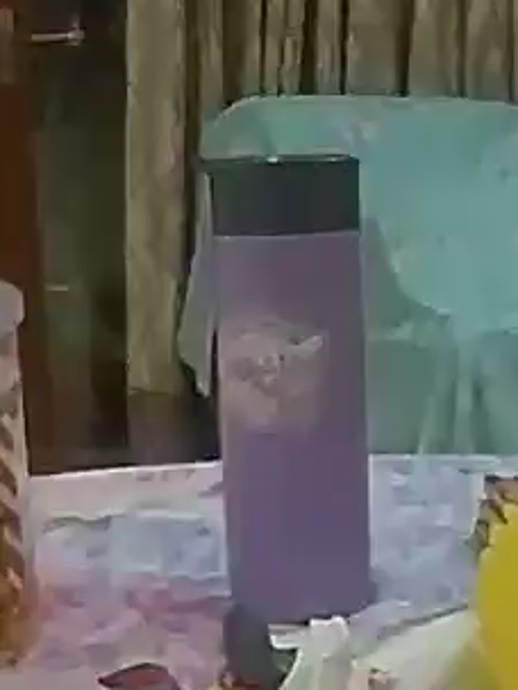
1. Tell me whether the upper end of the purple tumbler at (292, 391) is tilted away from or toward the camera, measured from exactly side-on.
toward
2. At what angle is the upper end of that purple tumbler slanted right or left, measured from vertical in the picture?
left by 2°
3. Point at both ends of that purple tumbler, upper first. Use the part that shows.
(283, 157) and (301, 626)
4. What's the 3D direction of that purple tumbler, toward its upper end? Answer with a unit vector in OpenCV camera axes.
(-0.04, -0.99, -0.12)
